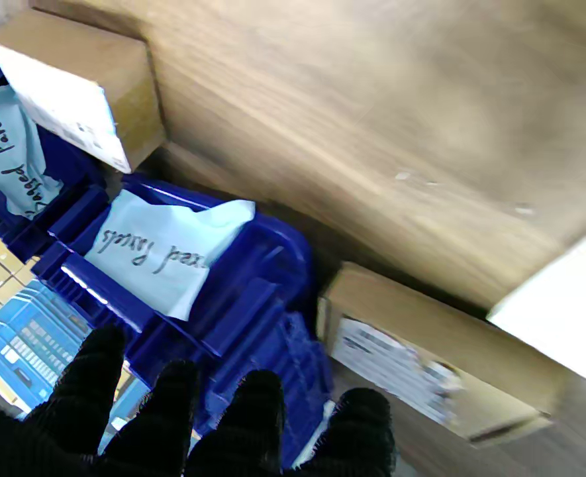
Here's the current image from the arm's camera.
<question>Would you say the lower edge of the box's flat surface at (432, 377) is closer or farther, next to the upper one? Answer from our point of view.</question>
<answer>Farther.</answer>
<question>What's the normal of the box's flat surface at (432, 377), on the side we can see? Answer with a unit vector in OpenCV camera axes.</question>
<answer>(-0.52, 0.69, -0.51)</answer>
